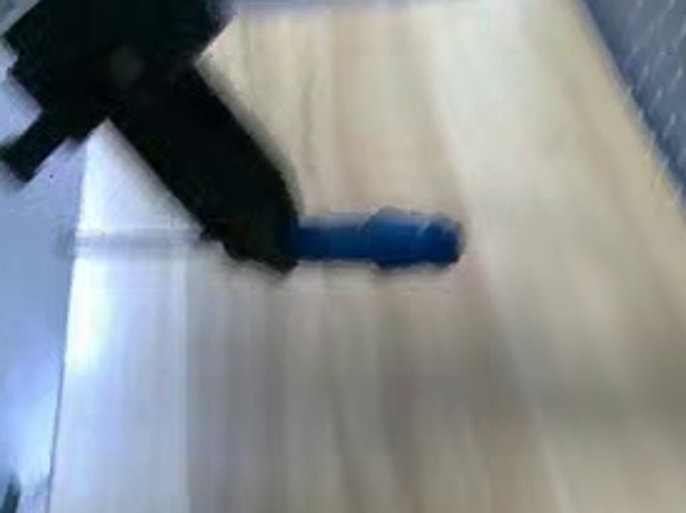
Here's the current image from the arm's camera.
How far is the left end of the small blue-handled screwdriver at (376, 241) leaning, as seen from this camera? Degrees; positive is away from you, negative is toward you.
9

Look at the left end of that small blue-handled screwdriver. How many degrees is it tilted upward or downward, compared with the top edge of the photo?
1° up

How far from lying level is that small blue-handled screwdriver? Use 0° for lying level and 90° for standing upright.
0°

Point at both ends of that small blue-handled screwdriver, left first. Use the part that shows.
(288, 240) and (462, 242)

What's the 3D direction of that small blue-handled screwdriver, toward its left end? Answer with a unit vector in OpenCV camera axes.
(-0.98, 0.00, 0.19)

